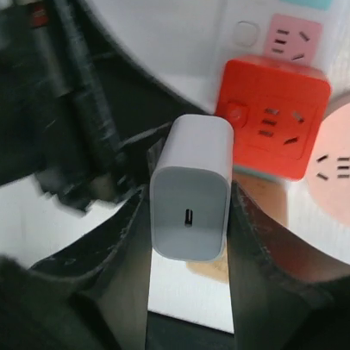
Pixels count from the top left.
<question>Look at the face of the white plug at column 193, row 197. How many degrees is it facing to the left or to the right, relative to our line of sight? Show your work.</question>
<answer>Normal (right, down, forward): [-0.19, 0.48, -0.86]
Result: Left by 10°</answer>
